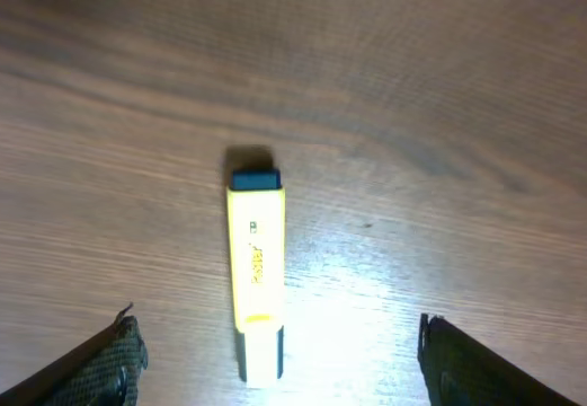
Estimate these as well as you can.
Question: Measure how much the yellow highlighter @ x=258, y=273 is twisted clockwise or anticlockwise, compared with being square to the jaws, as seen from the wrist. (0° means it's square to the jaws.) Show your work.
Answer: Ends: upper x=257, y=169; lower x=260, y=387
Axis, lower to upper (right, down, forward): (0.02, -0.94, -0.33)
Fingers: (-0.02, -0.42, 0.91)
Result: 0 degrees

